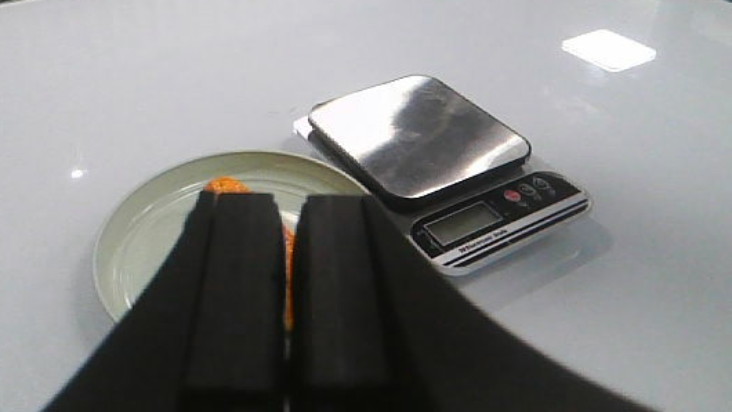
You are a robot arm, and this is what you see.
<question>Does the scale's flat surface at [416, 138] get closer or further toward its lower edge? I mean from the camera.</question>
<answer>Closer.</answer>
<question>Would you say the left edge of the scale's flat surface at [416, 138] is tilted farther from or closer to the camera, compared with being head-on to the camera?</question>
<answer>Closer.</answer>
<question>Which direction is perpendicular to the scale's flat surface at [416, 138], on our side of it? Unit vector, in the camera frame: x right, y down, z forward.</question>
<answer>x=0.08, y=-0.75, z=-0.65</answer>
